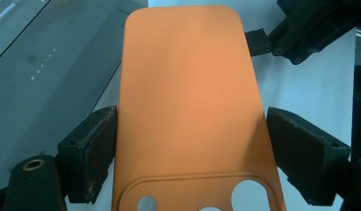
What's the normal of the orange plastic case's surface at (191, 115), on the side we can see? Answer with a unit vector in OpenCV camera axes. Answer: (0.02, -0.40, -0.92)
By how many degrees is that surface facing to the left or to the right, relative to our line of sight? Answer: To the right by 5°.
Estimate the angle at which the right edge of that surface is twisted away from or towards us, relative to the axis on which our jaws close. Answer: 0°.
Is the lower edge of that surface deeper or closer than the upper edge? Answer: Closer.
